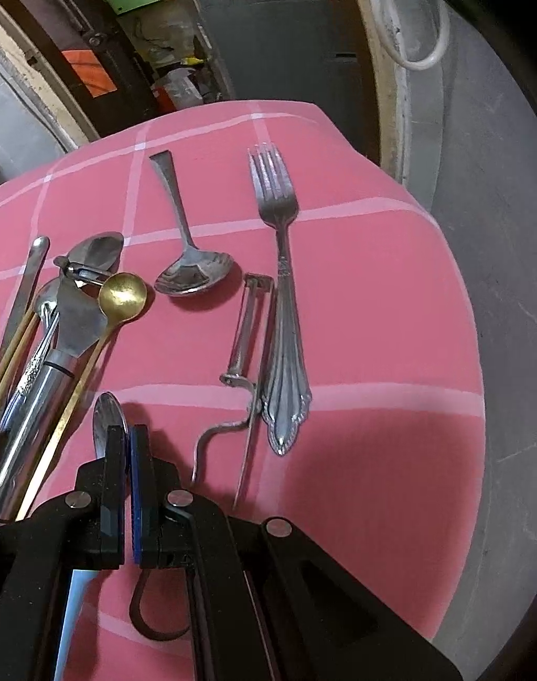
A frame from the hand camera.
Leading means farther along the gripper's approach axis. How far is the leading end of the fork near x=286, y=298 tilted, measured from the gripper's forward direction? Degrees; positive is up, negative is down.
51

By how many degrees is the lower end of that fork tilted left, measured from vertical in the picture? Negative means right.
-3

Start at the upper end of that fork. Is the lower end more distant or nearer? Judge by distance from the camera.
nearer

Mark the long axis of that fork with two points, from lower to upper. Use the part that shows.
x=280, y=455 and x=265, y=144

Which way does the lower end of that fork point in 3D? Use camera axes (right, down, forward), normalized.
(-0.03, 0.87, -0.50)

